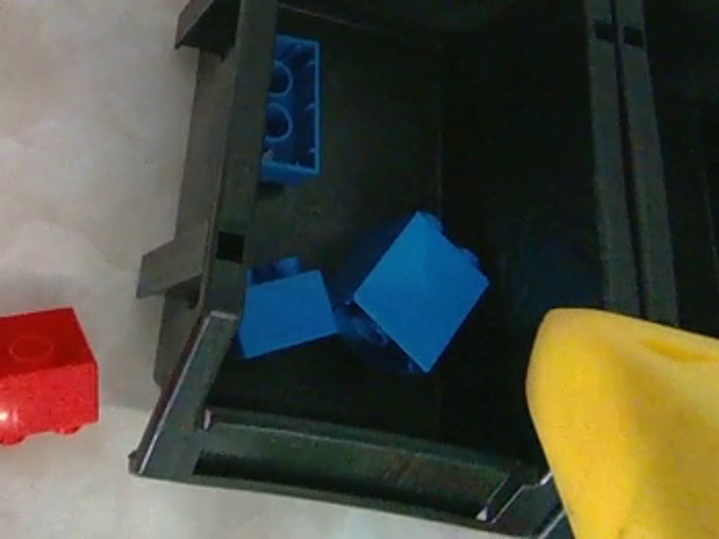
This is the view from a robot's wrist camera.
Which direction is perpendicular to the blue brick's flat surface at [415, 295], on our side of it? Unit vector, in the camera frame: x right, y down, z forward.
(0.46, -0.14, -0.88)
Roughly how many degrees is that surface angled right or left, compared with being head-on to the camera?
31 degrees right
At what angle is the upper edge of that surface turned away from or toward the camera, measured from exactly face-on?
8 degrees away
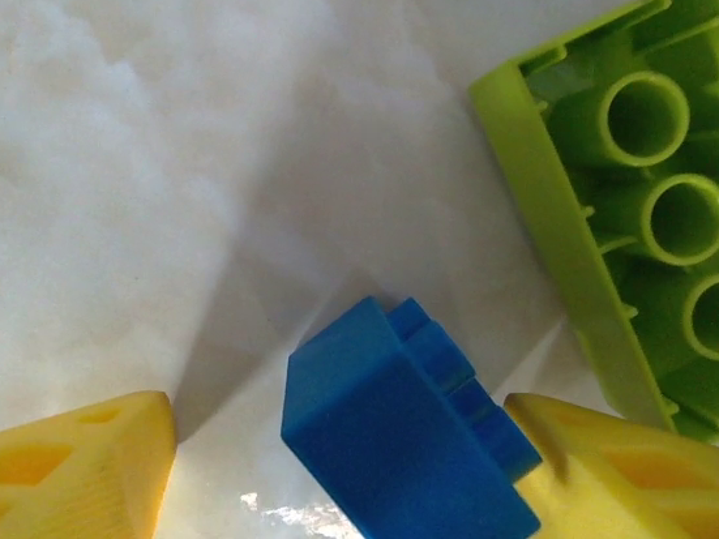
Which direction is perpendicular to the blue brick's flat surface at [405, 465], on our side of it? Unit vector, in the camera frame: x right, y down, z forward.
(0.08, 0.11, -0.99)
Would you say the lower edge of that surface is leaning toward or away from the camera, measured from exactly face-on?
away
